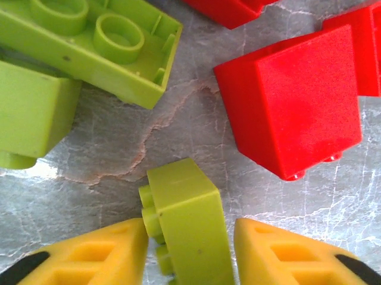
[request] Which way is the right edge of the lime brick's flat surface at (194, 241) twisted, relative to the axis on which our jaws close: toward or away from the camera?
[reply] Away from the camera
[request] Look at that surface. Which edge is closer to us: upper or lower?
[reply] The upper edge
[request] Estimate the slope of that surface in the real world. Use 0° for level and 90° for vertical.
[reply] 3°
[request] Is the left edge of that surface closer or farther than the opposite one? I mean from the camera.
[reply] Closer
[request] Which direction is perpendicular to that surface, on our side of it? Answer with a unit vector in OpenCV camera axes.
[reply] x=0.24, y=0.21, z=-0.95
